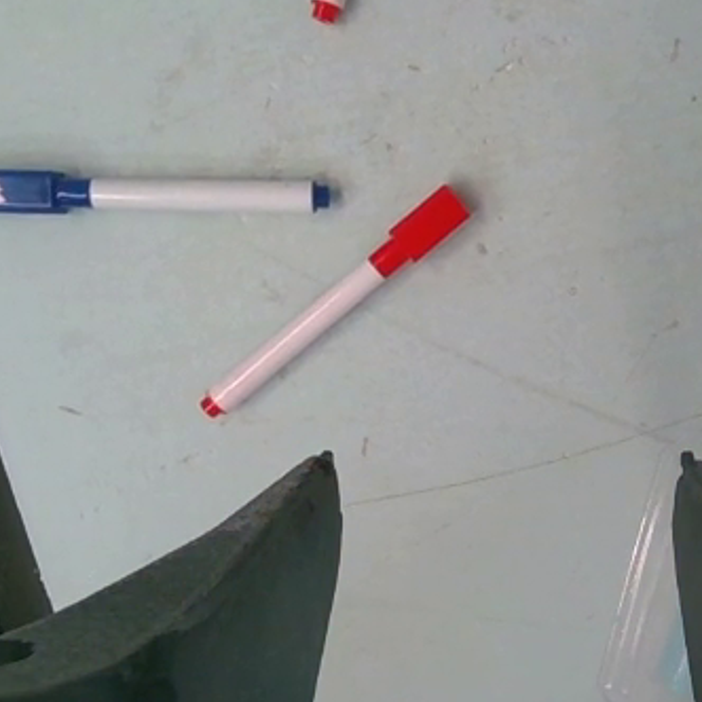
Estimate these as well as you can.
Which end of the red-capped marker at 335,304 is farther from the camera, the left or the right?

the left end

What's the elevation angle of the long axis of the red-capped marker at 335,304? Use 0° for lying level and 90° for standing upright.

4 degrees

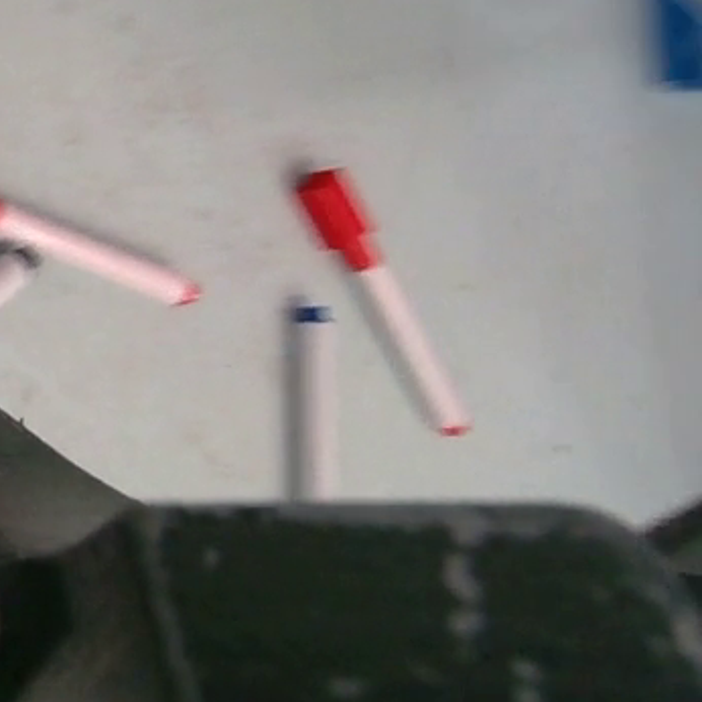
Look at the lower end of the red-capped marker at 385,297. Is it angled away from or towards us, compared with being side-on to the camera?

away from us

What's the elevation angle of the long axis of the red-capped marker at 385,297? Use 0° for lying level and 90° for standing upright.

1 degree

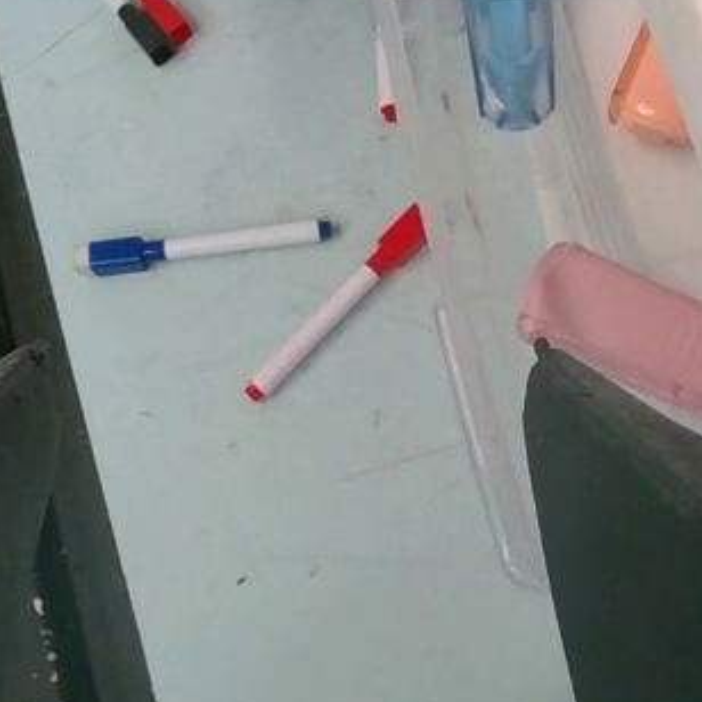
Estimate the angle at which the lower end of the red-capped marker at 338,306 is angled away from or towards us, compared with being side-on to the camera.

towards us by 5 degrees

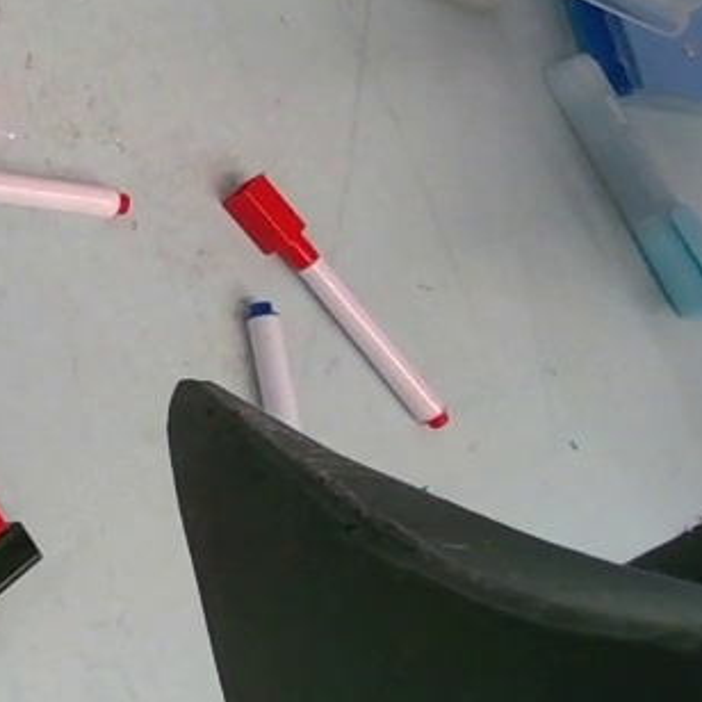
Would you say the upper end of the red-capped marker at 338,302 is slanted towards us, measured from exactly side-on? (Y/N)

Y

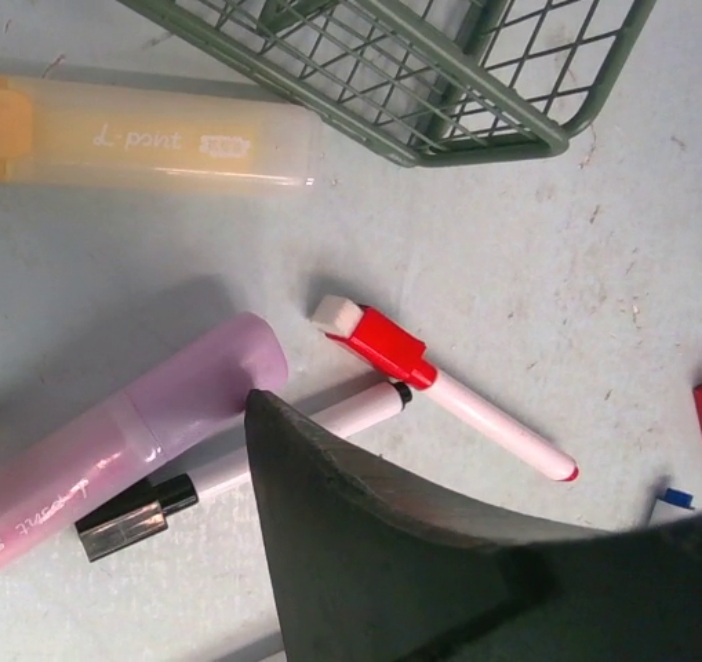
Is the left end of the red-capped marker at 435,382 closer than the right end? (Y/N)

Y

